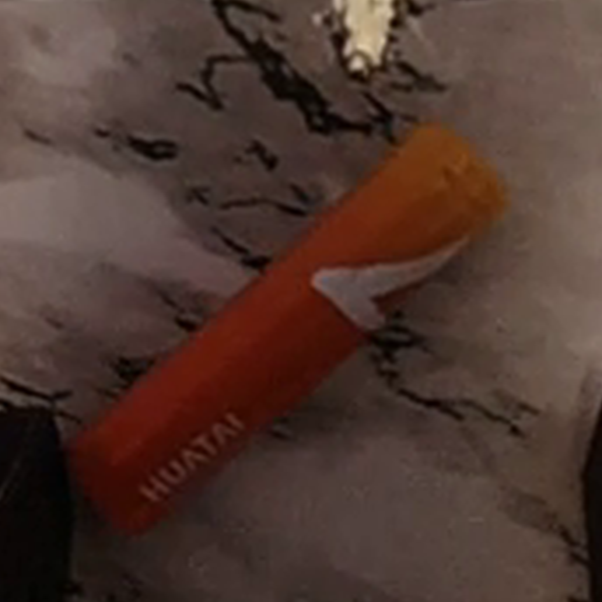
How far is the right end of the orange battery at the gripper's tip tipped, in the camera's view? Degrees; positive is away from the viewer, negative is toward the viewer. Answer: -10
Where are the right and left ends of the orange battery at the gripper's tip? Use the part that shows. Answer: (474,152) and (91,499)
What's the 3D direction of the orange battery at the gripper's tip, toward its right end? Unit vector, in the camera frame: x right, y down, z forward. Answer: (0.72, -0.68, -0.15)
